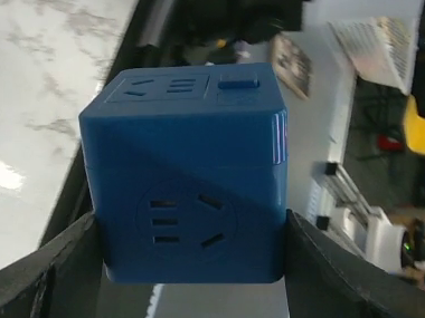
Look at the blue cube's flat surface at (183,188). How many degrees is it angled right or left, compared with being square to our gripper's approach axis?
left by 3°
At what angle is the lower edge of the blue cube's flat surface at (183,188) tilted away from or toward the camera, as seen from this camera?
away from the camera by 25°
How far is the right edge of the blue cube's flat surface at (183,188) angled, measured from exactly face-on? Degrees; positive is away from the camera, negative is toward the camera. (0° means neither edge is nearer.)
-4
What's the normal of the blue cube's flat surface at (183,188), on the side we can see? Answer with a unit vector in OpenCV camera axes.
(-0.01, 0.37, -0.93)
